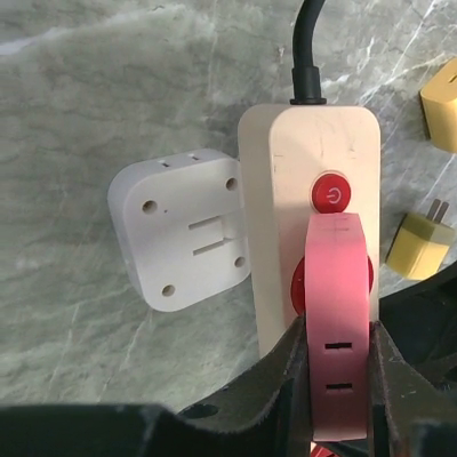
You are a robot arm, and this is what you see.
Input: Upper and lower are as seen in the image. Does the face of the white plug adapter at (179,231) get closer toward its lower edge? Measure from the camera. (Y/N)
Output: N
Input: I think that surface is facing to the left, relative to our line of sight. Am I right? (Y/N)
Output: N
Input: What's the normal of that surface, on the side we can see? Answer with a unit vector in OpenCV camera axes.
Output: x=0.51, y=0.35, z=-0.79
